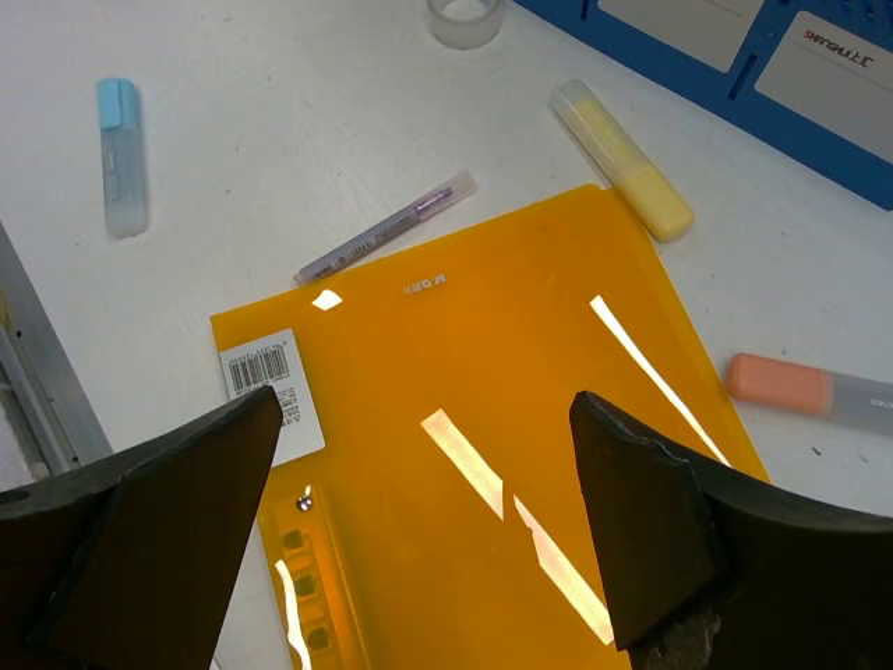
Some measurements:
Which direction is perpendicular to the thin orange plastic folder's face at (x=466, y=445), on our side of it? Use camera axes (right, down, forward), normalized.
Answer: (-0.07, -0.32, -0.95)
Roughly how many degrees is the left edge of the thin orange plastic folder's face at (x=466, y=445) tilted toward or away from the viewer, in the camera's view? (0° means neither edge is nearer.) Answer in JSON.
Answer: {"direction": "away", "degrees": 2}
